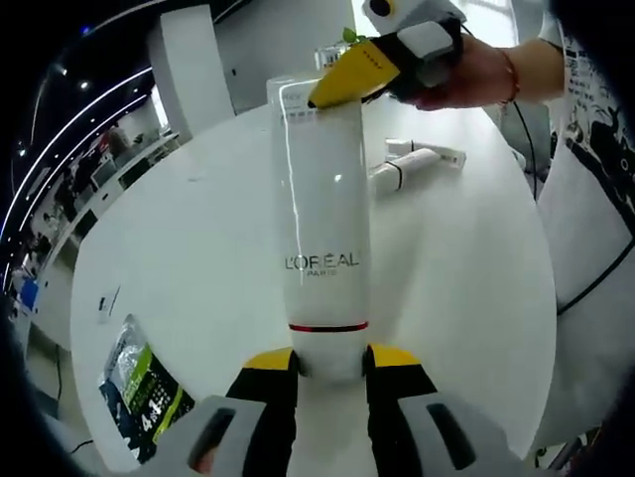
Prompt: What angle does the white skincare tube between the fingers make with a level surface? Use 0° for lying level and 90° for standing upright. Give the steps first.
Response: Ends: lower (338, 382); upper (307, 72)
Axis, upper to lower (right, down, forward): (0.10, 0.99, 0.06)
Up: (-0.16, -0.68, -0.71)
Result: 47 deg.

